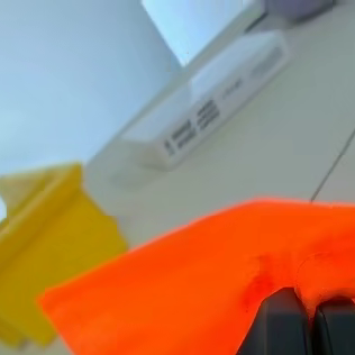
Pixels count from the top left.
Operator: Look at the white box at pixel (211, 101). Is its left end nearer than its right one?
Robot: yes
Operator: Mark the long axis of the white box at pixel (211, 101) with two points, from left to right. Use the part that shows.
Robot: (145, 165) and (281, 34)
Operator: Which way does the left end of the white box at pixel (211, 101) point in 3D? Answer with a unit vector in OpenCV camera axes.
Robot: [-0.66, 0.67, -0.36]
